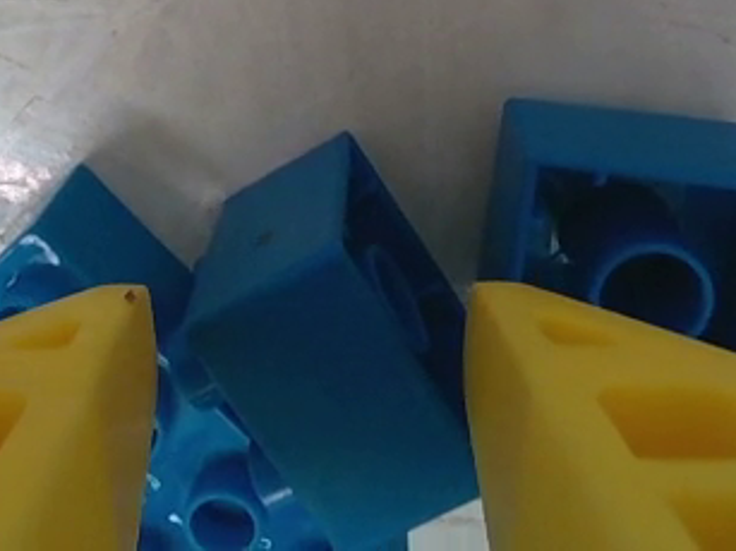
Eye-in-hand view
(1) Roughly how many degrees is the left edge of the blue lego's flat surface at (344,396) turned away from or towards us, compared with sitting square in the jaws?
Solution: Away from us by 3 deg
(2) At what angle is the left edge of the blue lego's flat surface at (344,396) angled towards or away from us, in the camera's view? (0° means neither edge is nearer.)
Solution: Away from us by 2 deg
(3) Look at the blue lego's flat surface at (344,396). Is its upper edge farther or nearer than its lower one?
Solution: Nearer
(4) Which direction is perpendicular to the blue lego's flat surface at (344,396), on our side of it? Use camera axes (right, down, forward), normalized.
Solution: x=0.00, y=0.49, z=-0.87
